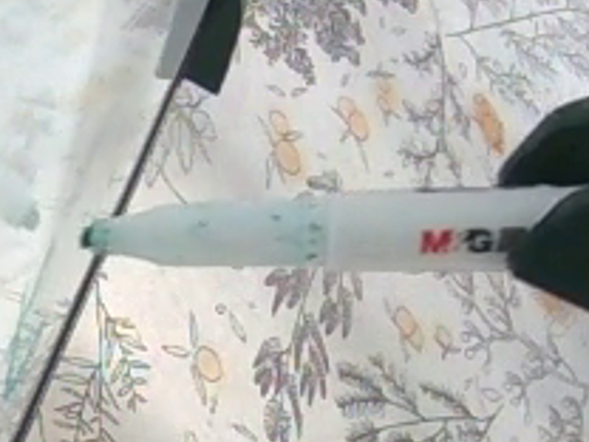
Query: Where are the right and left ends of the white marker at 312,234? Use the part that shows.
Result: 570,229 and 83,238
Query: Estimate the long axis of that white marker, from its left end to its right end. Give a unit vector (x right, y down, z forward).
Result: (0.99, 0.01, -0.12)
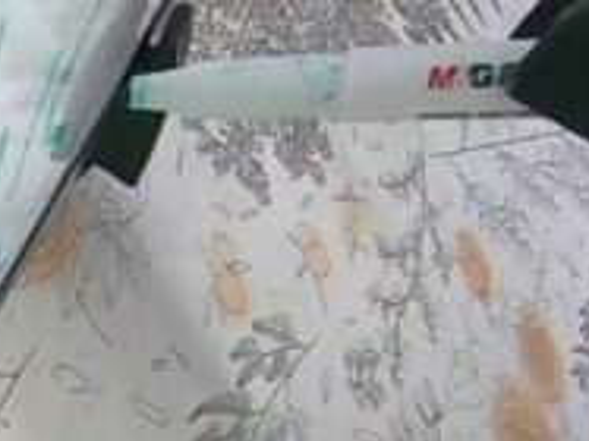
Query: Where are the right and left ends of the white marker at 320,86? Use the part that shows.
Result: 536,78 and 128,93
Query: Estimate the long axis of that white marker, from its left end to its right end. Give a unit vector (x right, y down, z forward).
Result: (0.99, 0.09, -0.07)
